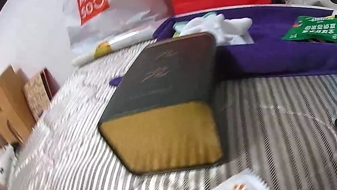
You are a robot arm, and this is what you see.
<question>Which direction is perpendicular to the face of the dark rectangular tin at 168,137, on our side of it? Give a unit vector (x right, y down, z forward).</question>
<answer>[-0.15, 0.58, -0.80]</answer>
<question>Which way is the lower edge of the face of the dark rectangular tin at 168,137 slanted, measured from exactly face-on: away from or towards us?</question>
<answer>Away</answer>
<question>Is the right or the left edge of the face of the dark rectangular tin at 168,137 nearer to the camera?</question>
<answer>Right</answer>
